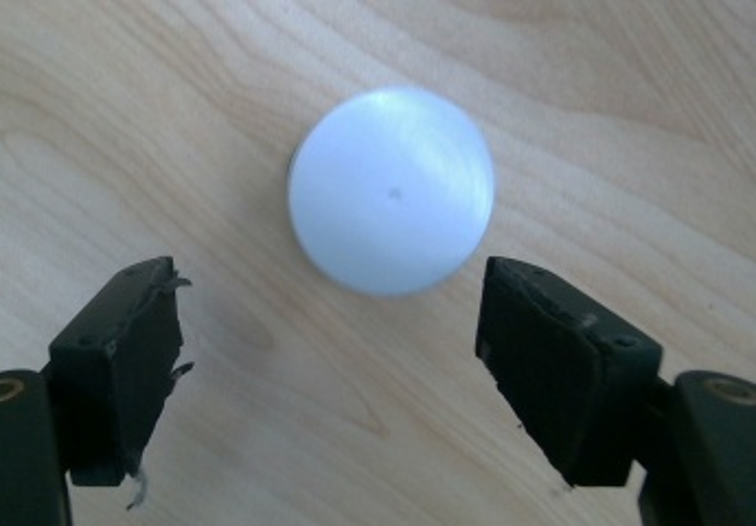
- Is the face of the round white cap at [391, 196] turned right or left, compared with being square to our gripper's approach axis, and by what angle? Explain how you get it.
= Normal (right, down, forward): (0.20, 0.21, -0.96)
Fingers: (-0.18, -0.31, 0.93)
Result: 1 degree right.
